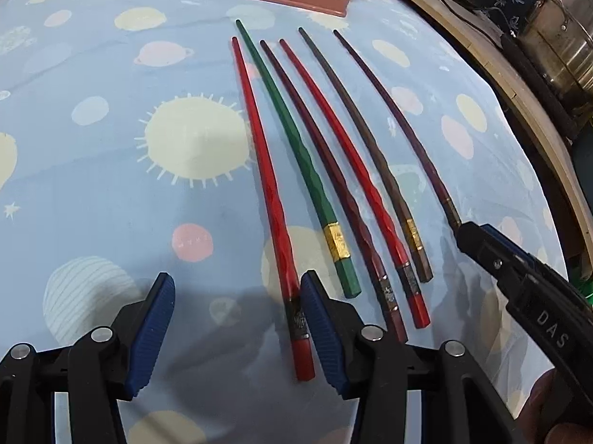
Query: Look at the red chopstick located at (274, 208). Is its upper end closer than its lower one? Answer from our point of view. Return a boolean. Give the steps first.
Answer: Ends: upper (233, 36); lower (305, 381)
Axis, lower to upper (right, down, forward): [-0.22, -0.92, 0.32]
Result: False
